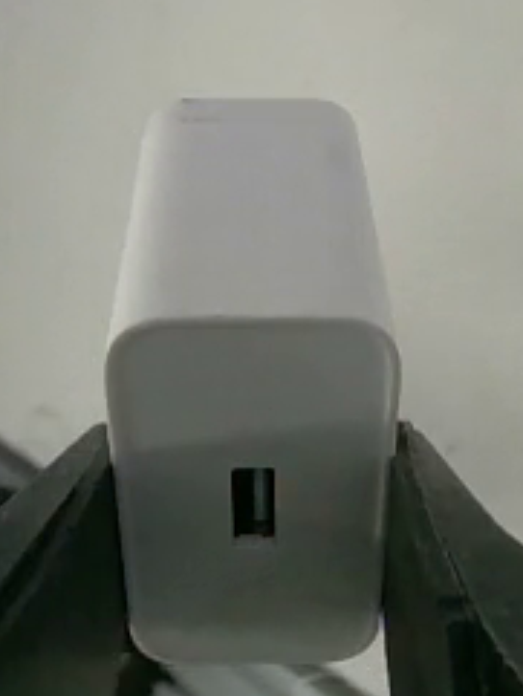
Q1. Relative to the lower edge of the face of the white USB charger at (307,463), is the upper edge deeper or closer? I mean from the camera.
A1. Closer

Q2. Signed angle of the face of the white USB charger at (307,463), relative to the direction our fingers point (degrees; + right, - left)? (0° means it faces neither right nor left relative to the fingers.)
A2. 2

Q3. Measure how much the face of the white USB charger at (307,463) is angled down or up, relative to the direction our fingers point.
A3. Up by 21°

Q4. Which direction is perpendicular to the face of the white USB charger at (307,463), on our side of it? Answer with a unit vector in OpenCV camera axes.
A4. x=0.00, y=0.52, z=-0.86

